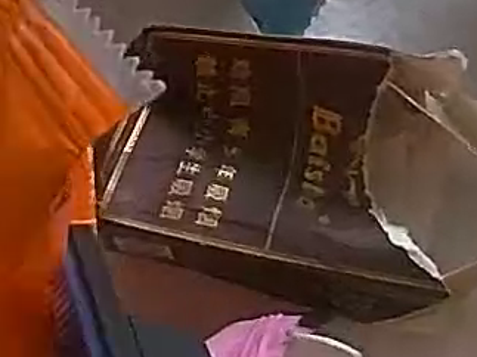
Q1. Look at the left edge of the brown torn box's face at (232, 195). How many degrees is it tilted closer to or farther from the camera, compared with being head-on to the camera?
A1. 1° closer to the camera.

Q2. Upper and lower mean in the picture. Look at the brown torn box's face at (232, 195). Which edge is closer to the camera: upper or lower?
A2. The lower edge.

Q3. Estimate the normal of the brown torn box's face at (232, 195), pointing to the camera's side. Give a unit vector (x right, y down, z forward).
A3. (0.02, -0.55, -0.84)

